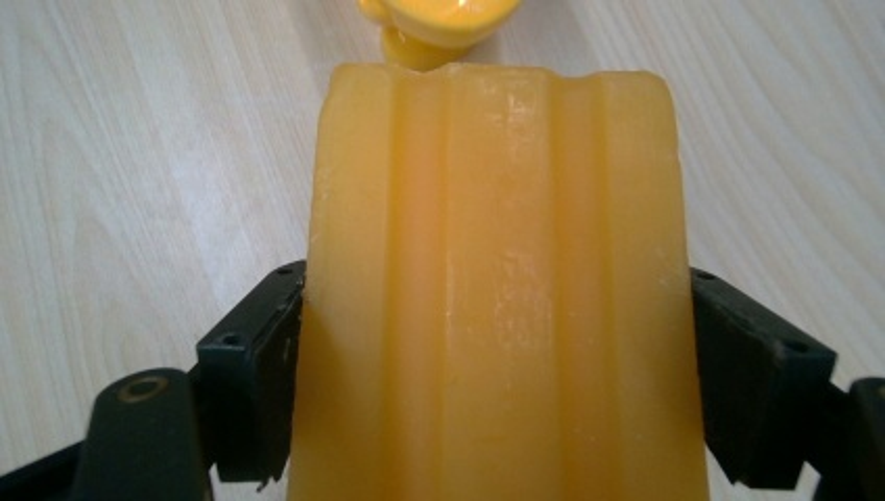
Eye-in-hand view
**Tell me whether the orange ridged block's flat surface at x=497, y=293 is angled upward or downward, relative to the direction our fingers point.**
up

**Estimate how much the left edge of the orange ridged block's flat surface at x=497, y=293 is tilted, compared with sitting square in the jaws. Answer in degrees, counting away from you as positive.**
0

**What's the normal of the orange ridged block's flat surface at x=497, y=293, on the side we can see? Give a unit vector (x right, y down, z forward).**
x=0.00, y=-0.18, z=-0.98

